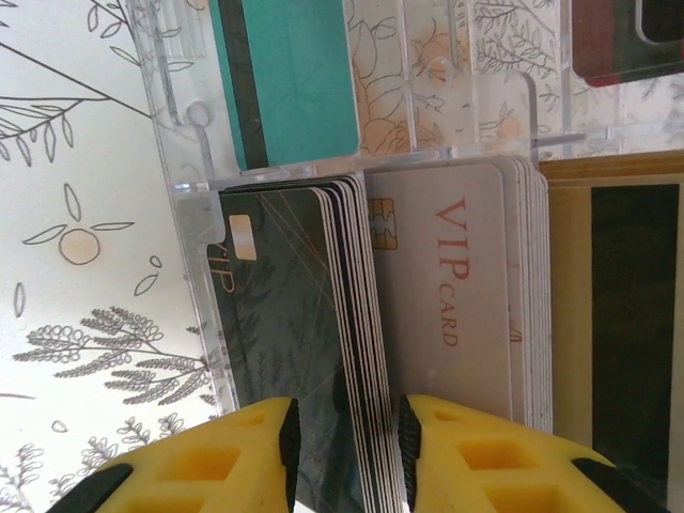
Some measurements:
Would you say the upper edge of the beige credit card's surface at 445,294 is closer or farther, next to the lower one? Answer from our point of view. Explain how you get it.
Normal (right, down, forward): x=-0.63, y=0.24, z=-0.74
Result: closer
